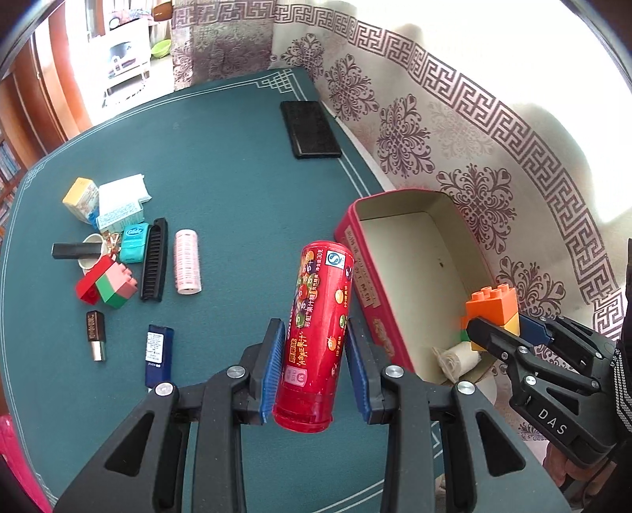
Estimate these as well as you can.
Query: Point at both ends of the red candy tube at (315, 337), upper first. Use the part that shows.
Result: (327, 241) and (301, 432)
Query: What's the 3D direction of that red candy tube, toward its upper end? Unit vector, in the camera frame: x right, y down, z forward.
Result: (0.13, -0.95, 0.29)
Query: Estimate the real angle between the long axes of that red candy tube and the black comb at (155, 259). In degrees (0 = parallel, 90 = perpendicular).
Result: 17 degrees
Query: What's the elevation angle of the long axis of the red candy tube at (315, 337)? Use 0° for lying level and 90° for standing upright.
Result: 8 degrees
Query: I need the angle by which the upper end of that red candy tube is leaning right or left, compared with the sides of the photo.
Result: right by 8 degrees
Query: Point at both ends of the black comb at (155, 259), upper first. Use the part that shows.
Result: (160, 217) and (153, 301)
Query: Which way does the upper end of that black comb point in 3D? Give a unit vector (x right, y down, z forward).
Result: (-0.15, -0.92, 0.36)
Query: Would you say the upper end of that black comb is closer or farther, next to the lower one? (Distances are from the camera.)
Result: farther
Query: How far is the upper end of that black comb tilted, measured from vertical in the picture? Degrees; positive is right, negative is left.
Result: 5
